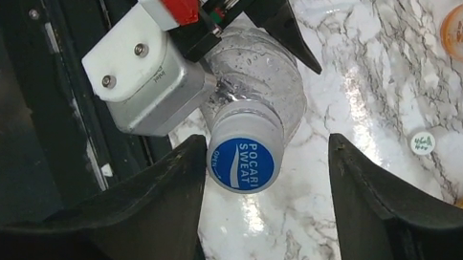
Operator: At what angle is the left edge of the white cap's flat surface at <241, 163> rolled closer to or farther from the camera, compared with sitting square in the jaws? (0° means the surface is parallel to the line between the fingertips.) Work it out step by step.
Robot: Normal (right, down, forward): (-0.15, 0.45, -0.88)
Line between the fingertips: (0.99, 0.00, -0.14)
Result: Farther by 2°.
